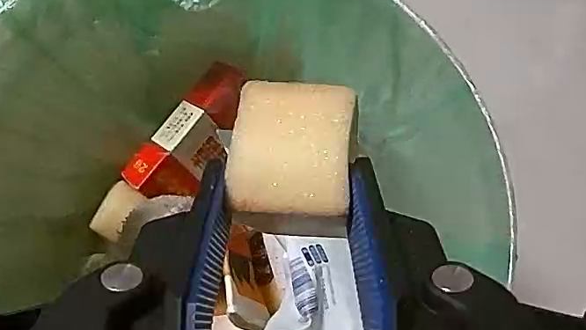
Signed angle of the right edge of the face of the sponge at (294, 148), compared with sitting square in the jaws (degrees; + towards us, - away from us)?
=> 0
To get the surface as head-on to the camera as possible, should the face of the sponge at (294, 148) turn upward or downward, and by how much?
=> Turn it down by 28°
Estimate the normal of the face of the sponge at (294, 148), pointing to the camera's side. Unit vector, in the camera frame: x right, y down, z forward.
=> [0.02, -0.45, -0.89]
